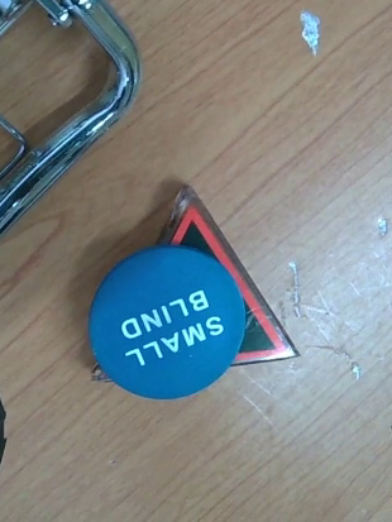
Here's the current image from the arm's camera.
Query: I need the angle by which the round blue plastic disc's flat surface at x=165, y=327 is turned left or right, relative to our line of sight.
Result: right by 7°
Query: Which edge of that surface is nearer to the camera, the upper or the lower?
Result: upper
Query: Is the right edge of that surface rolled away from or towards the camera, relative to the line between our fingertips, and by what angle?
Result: away by 10°
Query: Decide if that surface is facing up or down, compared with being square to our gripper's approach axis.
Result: up
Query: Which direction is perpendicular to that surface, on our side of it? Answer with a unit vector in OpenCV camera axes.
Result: [0.17, 0.20, -0.96]
